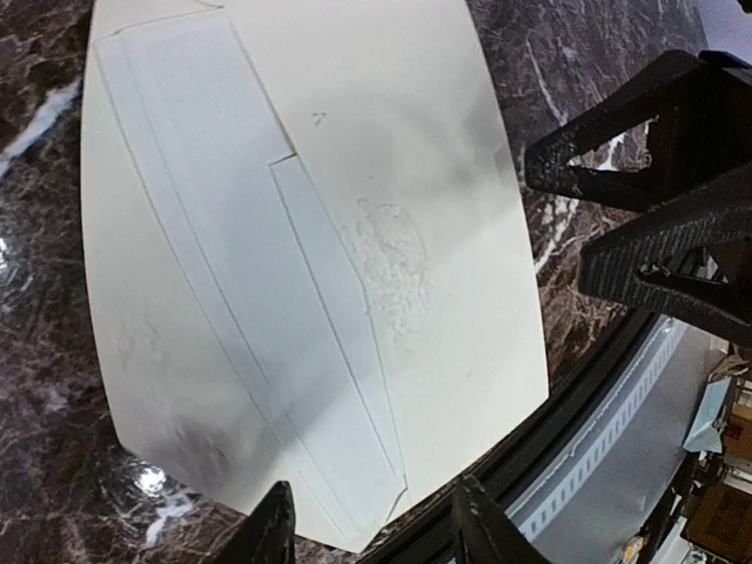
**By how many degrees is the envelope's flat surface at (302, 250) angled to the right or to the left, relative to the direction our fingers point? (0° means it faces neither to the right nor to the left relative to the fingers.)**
31 degrees to the right.

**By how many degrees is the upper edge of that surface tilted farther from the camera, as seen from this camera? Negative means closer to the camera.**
-5

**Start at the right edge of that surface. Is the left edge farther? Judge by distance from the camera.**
No.

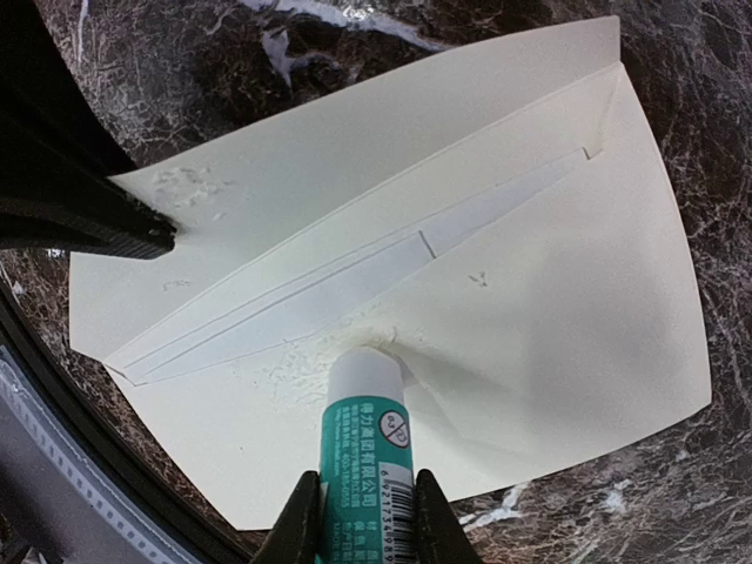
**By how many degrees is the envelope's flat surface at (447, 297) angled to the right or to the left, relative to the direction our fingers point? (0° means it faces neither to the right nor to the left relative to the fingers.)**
14 degrees to the left.

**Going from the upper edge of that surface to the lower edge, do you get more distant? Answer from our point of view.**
Yes.

